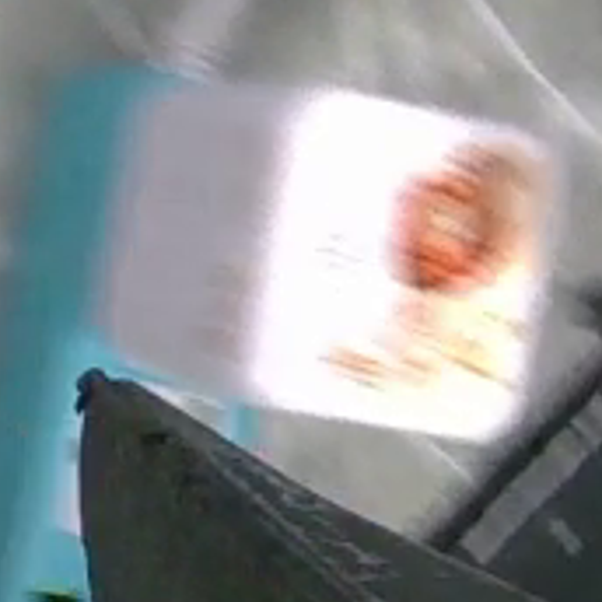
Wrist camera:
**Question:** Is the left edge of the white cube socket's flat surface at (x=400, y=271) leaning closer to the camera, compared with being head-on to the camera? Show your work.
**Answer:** Normal (right, down, forward): (0.58, 0.12, -0.81)
Result: Yes.

